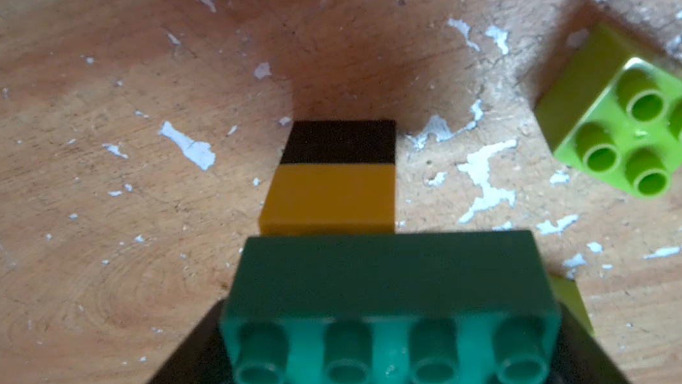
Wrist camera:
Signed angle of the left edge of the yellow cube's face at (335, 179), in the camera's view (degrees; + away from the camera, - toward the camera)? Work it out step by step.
Normal (right, down, forward): x=-0.09, y=-0.71, z=-0.70
Result: 8

